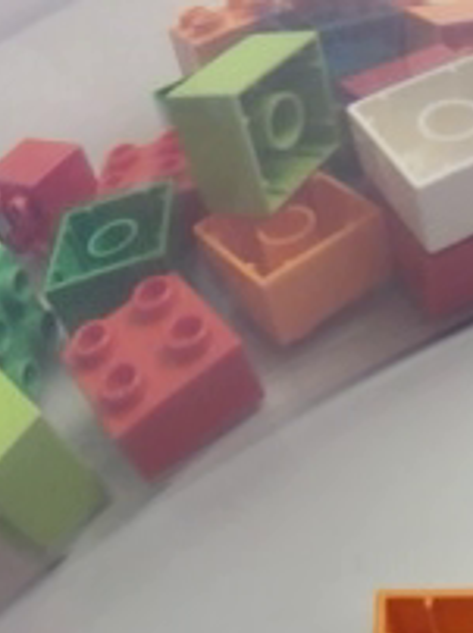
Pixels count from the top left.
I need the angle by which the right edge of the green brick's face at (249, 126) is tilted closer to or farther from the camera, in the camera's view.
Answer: 25° farther
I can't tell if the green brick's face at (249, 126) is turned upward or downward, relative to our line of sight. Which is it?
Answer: Down
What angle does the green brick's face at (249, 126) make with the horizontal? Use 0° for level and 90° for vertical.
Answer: 84°
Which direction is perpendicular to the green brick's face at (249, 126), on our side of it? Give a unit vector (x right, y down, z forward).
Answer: (0.39, 0.64, -0.66)
